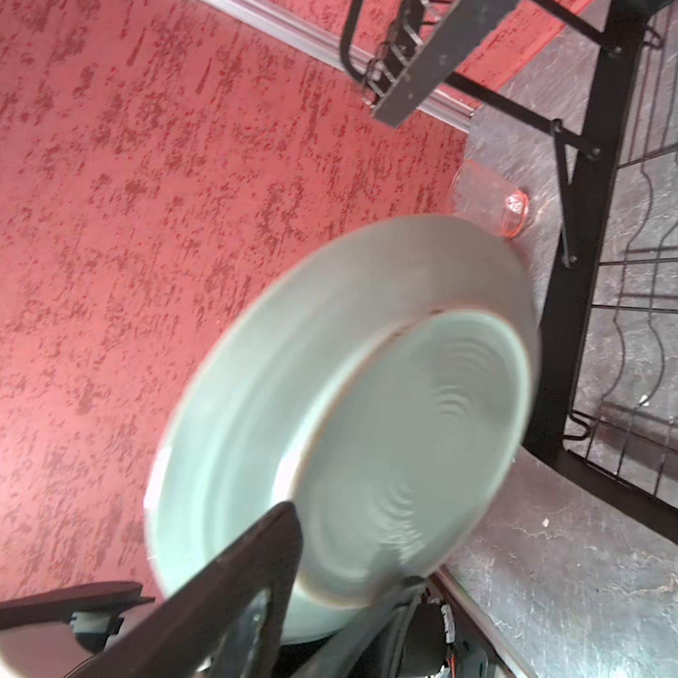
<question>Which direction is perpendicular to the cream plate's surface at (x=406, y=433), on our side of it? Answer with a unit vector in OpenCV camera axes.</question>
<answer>(0.45, 0.41, -0.80)</answer>
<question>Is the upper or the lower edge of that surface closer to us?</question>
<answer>upper</answer>
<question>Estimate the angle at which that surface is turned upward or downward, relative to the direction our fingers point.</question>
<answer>1 degree down</answer>
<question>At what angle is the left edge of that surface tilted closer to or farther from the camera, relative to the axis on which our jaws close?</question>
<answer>45 degrees closer</answer>
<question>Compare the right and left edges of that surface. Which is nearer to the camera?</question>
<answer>left</answer>
